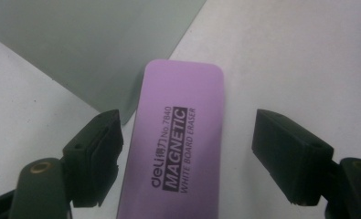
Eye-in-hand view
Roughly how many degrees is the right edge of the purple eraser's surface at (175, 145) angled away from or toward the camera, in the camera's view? 1° away
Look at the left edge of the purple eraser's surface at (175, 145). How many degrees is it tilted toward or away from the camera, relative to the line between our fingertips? 1° away
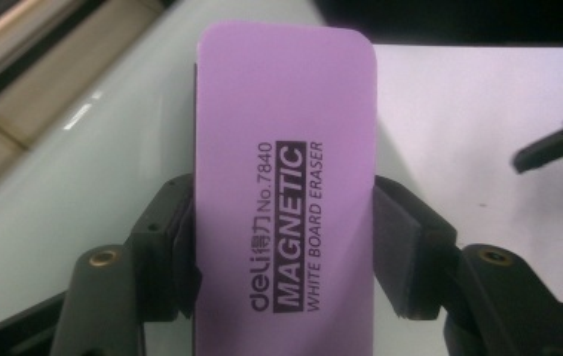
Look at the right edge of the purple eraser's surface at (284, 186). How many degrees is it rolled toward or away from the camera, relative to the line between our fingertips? 4° away
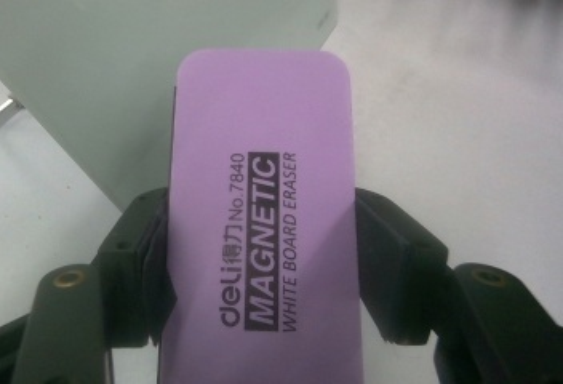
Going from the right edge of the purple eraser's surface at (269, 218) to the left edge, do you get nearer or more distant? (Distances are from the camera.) nearer
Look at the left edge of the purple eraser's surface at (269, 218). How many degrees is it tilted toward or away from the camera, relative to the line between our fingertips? 1° toward
